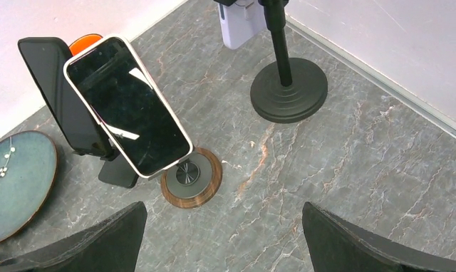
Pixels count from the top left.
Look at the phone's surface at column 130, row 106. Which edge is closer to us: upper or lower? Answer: Upper
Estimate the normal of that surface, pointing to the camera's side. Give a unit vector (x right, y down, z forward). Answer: x=0.12, y=0.28, z=-0.95
